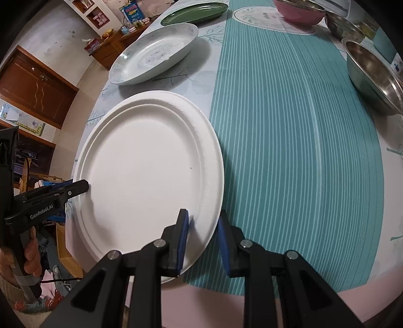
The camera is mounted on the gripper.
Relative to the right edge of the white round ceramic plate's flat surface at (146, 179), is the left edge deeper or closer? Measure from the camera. deeper
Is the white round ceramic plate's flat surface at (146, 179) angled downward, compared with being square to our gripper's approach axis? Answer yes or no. no
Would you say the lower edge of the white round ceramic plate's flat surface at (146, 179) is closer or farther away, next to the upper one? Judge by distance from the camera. closer
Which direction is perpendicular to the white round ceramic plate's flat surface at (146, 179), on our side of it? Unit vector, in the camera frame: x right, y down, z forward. x=-0.28, y=-0.23, z=-0.93
